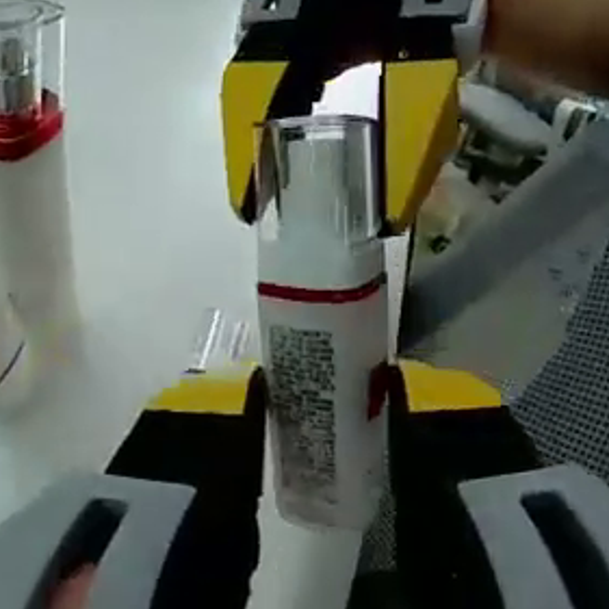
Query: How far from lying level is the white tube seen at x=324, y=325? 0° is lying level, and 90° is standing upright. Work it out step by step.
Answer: Ends: lower x=329, y=529; upper x=318, y=117
Axis, upper to lower (right, down, forward): x=0.03, y=0.96, z=0.28
Up: x=0.24, y=-0.63, z=-0.74
Result: 54°
